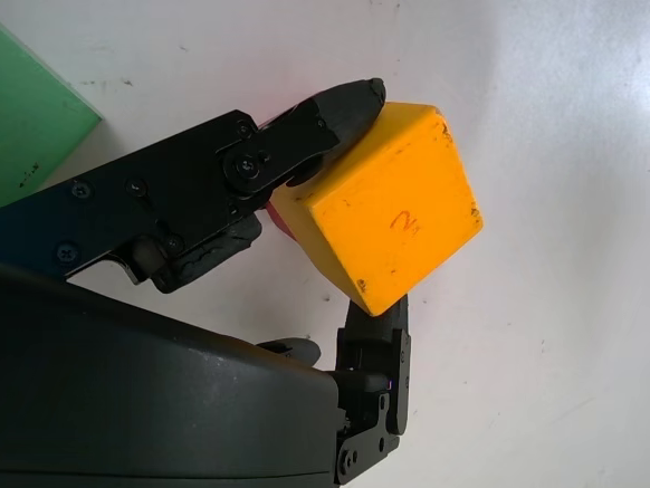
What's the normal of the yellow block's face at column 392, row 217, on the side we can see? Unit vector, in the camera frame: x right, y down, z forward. [0.45, 0.31, -0.84]
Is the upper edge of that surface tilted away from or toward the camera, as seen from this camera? Toward the camera.
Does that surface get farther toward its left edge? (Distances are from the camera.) No.
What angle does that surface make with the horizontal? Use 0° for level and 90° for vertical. 1°.
